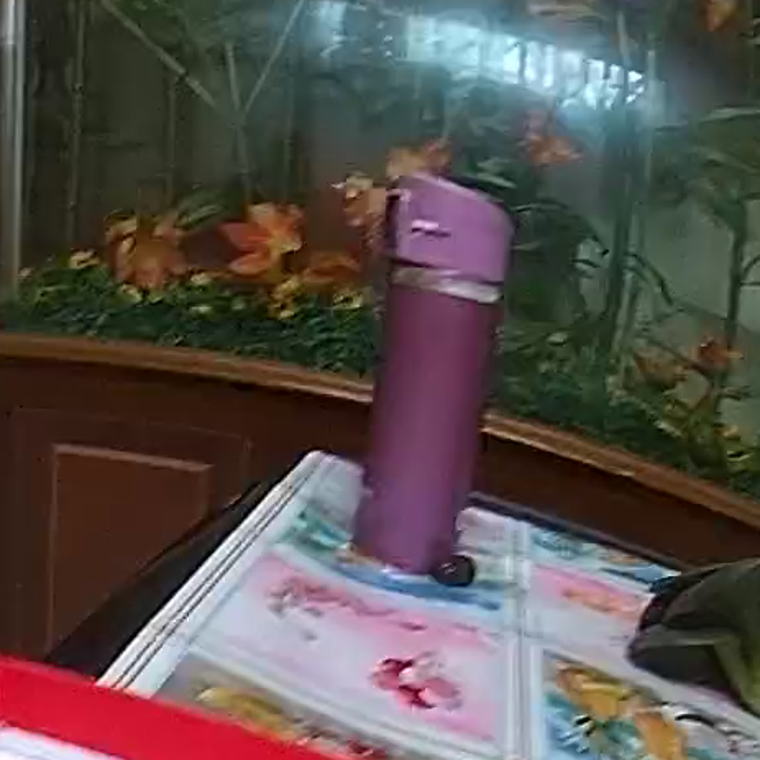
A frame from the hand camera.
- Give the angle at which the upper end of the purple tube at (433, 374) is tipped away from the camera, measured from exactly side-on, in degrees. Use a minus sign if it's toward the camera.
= -7
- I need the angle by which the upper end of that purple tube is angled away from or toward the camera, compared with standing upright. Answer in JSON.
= {"direction": "toward", "degrees": 1}
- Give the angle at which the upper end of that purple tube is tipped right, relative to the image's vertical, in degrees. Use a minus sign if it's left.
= 7
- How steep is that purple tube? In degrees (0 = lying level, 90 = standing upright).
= 86 degrees.
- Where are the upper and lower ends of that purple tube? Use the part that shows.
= (452, 180) and (403, 569)
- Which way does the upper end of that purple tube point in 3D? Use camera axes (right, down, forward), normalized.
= (0.15, -0.98, -0.13)
